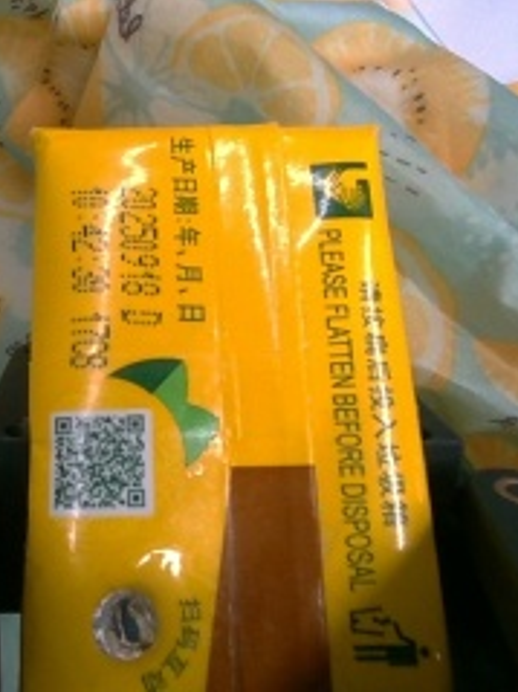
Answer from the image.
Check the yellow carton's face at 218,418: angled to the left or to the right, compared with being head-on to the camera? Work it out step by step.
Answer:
Normal (right, down, forward): (0.24, -0.30, -0.93)
Result: Right
